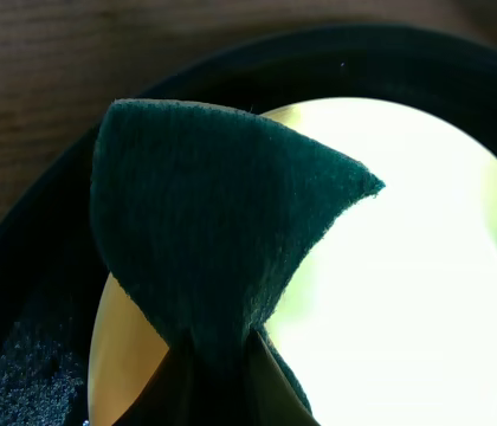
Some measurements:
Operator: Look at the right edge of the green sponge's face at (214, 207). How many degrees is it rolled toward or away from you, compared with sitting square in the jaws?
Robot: toward me by 2°
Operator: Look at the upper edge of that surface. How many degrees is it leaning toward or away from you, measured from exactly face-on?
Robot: away from me by 3°
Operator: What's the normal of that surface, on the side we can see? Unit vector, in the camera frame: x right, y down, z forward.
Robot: (0.04, -0.04, -1.00)
